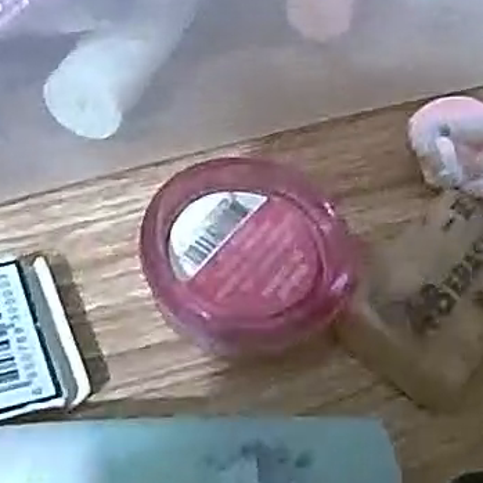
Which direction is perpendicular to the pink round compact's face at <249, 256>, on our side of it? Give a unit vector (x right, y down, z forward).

[0.17, -0.57, -0.80]

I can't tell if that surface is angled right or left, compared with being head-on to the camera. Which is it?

Right

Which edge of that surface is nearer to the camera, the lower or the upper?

Lower

